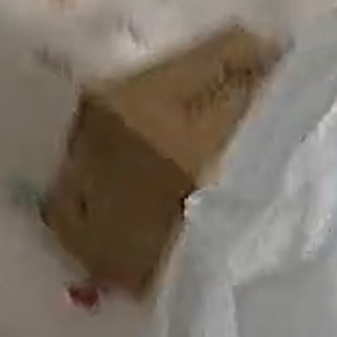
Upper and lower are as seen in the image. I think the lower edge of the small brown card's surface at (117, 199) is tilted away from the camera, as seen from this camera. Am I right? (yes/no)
Yes.
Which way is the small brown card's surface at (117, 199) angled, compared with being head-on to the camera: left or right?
Left.
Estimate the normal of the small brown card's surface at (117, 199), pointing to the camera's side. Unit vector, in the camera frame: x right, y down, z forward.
x=-0.58, y=0.36, z=-0.73
